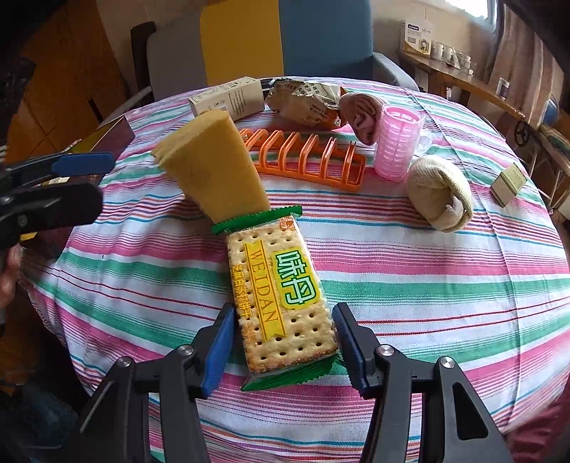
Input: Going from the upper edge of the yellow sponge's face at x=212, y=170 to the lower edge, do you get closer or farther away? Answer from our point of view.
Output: Farther away
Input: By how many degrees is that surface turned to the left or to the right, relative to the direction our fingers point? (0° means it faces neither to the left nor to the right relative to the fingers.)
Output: 23° to the right
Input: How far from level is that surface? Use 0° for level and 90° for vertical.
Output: 70°
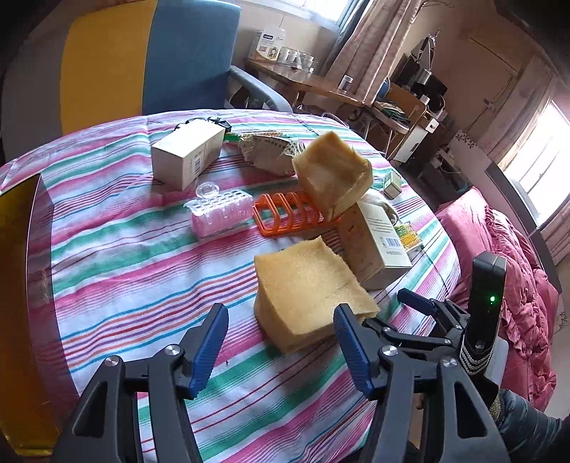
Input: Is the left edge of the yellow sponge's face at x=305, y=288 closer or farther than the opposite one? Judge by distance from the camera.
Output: Closer
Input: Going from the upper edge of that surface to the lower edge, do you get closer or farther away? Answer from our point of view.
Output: Closer
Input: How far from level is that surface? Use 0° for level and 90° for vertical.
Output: 4°
